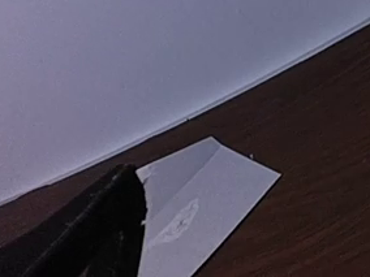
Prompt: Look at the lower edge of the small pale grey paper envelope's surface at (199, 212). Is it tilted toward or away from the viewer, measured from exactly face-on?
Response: Toward the viewer.

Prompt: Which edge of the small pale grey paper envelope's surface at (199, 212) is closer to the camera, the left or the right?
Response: The right edge.

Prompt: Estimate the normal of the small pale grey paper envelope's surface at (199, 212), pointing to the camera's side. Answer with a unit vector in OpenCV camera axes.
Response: (-0.54, -0.65, -0.54)

